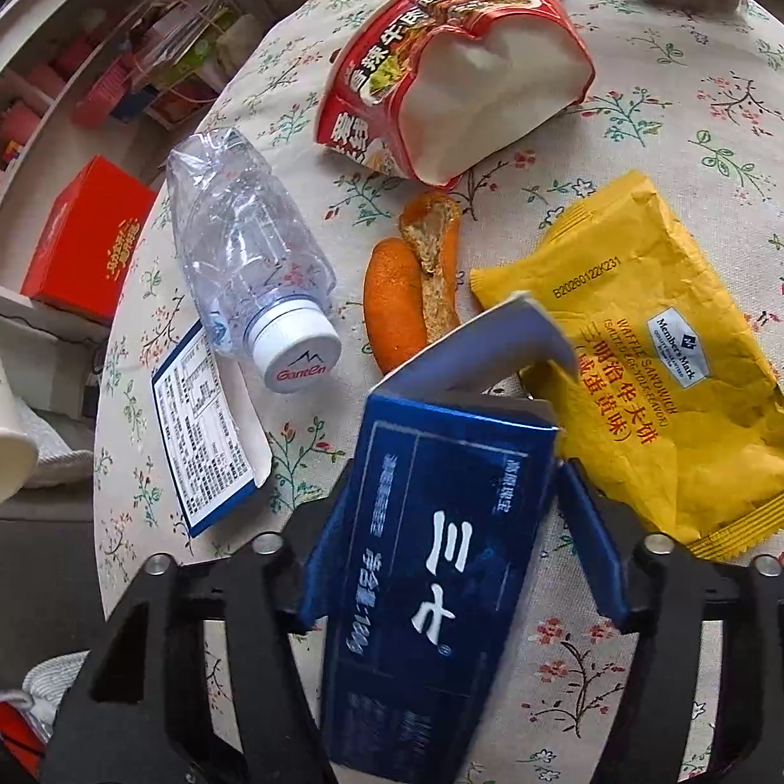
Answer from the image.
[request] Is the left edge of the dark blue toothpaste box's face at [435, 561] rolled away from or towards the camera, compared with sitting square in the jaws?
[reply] away
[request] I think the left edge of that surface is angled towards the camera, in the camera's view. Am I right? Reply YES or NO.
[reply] NO
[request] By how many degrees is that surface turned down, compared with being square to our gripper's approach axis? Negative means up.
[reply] -29
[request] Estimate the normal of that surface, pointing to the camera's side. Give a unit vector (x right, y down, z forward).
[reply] x=-0.37, y=-0.20, z=-0.91
